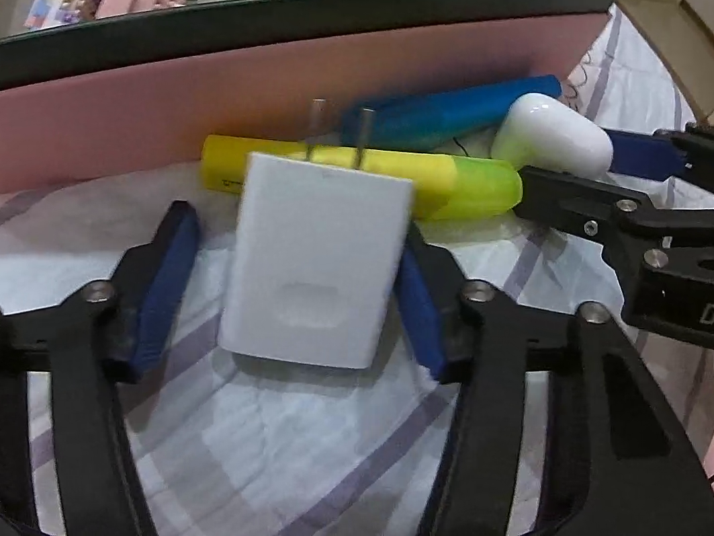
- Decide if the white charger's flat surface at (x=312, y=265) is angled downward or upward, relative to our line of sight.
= Down
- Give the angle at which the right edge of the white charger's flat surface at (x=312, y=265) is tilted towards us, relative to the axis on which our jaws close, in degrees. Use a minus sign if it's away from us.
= -1
